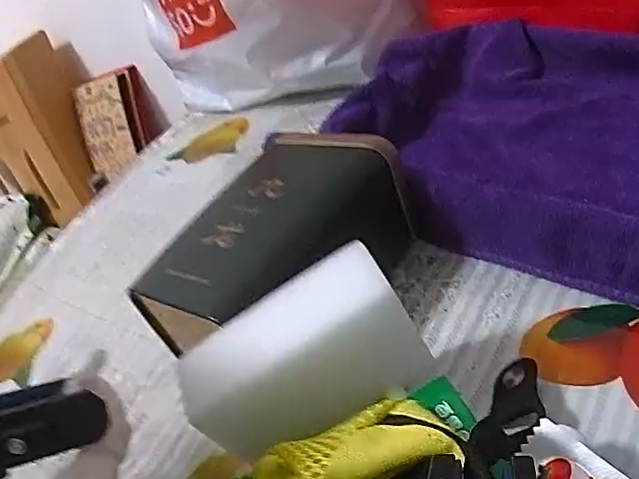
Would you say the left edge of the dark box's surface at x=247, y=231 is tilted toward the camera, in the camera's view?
No

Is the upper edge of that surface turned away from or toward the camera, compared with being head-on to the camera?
Away

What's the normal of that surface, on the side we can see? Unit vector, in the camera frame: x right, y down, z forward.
x=-0.35, y=-0.74, z=-0.57

